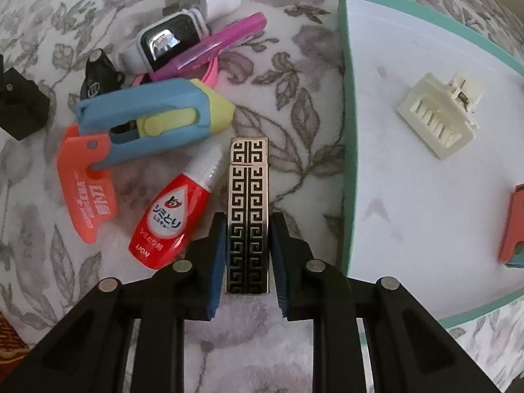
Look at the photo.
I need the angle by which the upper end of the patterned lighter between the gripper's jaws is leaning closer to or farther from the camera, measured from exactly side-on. farther from the camera by 8 degrees
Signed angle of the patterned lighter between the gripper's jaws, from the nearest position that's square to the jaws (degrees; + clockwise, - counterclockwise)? 0
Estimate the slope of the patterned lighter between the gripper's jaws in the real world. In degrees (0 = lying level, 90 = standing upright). 6 degrees
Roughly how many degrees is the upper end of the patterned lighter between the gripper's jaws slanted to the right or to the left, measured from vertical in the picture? 0 degrees
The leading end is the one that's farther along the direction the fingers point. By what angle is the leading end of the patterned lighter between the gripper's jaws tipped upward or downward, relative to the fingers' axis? upward by 54 degrees
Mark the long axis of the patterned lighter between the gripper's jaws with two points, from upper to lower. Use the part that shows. x=248, y=137 and x=248, y=294
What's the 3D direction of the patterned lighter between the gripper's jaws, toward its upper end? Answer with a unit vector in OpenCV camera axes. x=-0.01, y=-0.98, z=0.21
